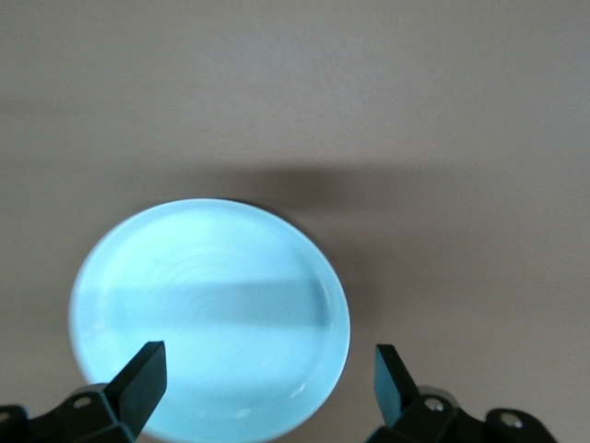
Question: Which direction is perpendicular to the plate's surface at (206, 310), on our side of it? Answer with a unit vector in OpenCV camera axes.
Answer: (-0.01, 0.21, -0.98)

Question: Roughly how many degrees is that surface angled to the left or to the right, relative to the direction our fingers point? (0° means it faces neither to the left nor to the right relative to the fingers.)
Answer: left by 1 deg

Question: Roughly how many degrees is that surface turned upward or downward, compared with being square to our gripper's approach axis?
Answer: down by 6 deg

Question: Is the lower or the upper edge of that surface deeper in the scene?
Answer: lower

